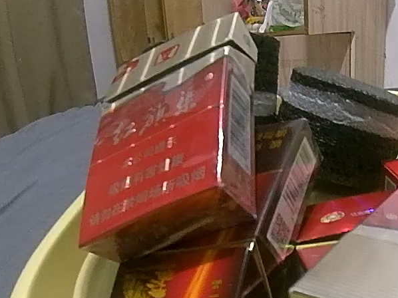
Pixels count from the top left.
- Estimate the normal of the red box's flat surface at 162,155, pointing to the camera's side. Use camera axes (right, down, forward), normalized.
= (-0.51, -0.54, -0.68)
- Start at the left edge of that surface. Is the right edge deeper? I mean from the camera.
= No.
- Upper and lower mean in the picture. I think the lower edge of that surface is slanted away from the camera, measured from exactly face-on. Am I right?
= No.
